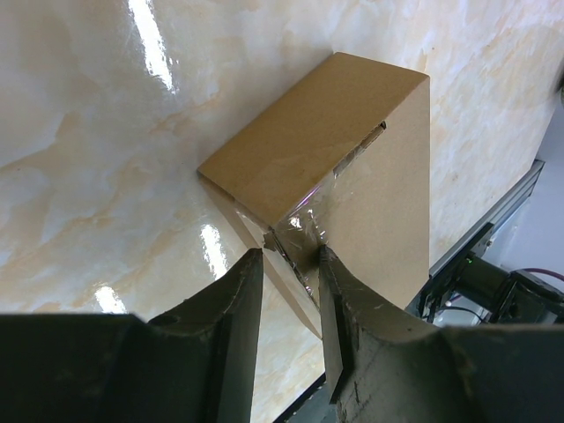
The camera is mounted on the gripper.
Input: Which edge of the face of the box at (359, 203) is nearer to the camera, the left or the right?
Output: Left.
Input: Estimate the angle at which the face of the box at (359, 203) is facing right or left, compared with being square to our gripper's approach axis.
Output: 41° right.
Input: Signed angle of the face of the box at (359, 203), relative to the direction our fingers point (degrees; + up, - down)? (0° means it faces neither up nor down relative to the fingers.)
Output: 15
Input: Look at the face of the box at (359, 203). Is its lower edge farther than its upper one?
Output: Yes.
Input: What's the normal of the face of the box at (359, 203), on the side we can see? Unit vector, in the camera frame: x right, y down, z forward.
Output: (0.63, 0.43, -0.65)
